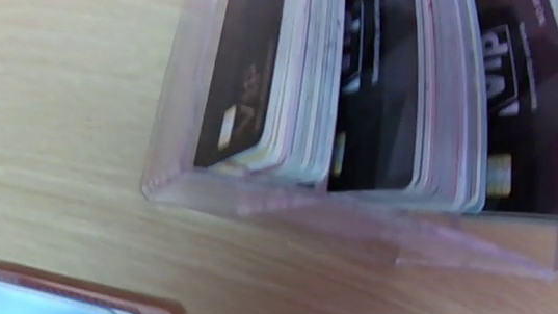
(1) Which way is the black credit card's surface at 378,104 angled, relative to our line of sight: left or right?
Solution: Left
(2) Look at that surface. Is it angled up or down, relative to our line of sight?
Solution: Up
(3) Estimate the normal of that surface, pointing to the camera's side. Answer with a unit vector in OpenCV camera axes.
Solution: x=-0.71, y=-0.33, z=-0.63
